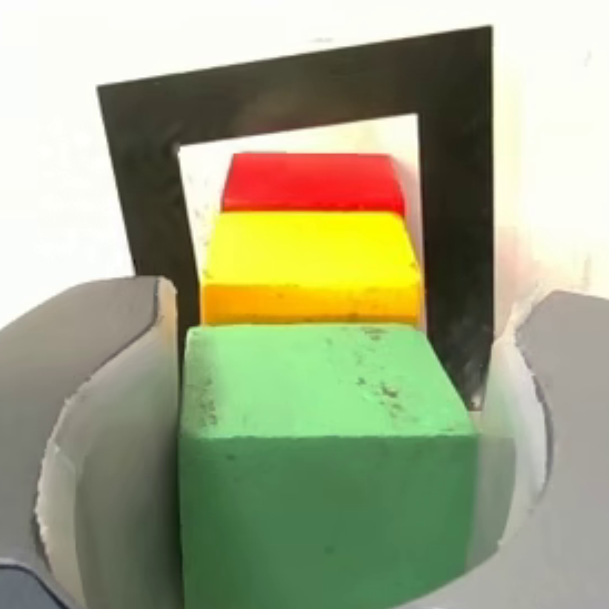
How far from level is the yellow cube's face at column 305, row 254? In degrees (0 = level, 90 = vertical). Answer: 90°
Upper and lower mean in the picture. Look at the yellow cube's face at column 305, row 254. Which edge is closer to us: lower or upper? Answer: The lower edge
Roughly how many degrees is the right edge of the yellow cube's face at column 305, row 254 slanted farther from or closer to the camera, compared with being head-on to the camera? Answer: 1° farther from the camera
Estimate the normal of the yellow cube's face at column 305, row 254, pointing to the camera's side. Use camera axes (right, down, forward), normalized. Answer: x=0.01, y=-0.91, z=-0.41
